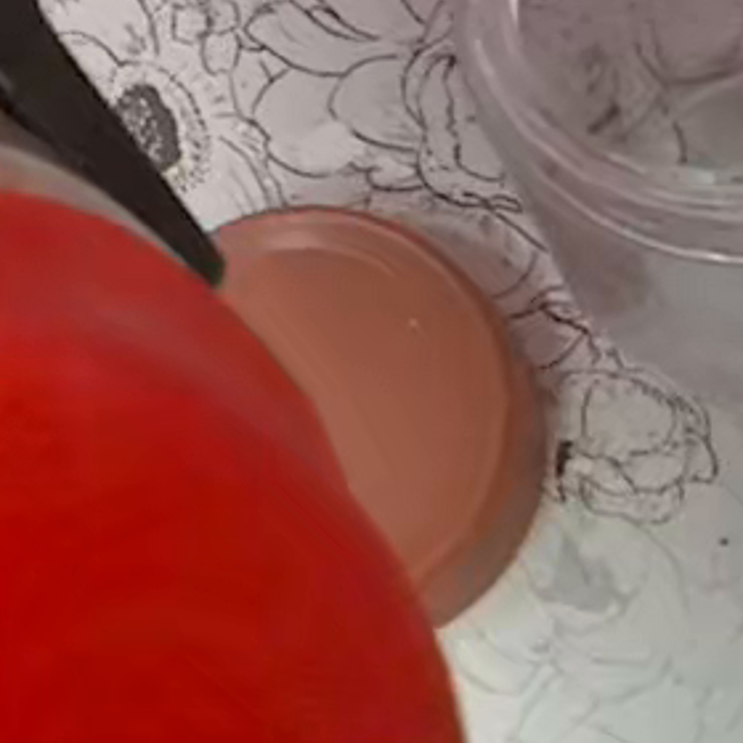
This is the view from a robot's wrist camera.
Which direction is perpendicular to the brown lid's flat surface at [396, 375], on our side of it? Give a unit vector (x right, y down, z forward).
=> x=-0.21, y=-0.28, z=-0.94
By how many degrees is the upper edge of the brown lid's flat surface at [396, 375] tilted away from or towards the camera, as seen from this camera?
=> Away by 17°
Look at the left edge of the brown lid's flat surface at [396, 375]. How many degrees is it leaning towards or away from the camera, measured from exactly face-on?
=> Away by 12°
